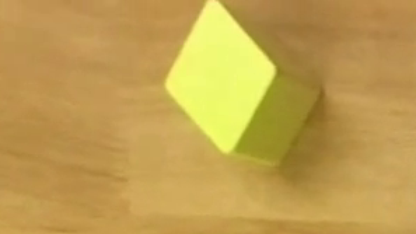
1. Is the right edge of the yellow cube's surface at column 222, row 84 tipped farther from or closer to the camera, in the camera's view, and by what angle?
Closer to the camera by 28 degrees
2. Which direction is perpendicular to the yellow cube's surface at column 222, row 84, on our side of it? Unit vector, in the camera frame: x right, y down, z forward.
[-0.47, -0.11, -0.87]
